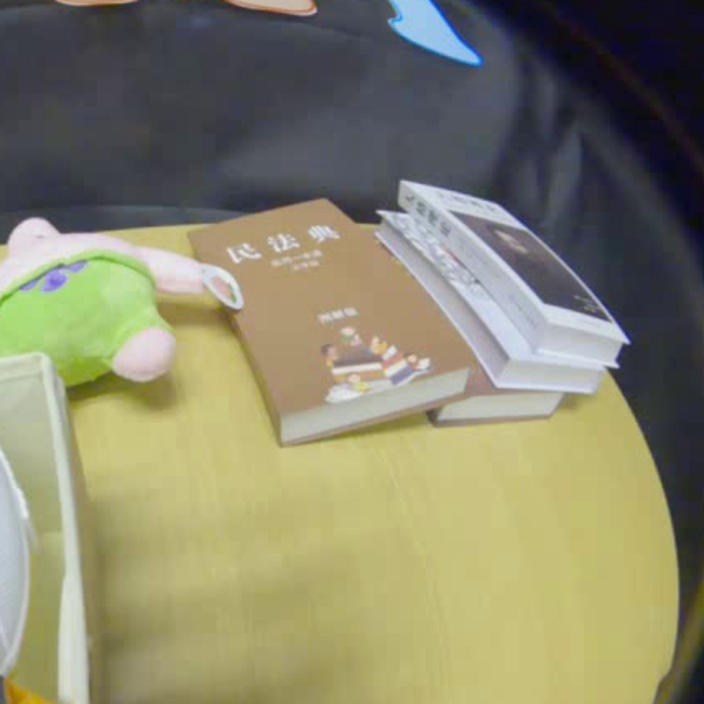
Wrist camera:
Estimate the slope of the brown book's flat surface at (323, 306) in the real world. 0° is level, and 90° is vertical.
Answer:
16°
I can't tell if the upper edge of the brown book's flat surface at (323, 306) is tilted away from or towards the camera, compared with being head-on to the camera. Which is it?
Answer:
away from the camera
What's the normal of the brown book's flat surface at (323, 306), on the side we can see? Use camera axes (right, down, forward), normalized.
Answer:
(0.03, -0.69, -0.72)
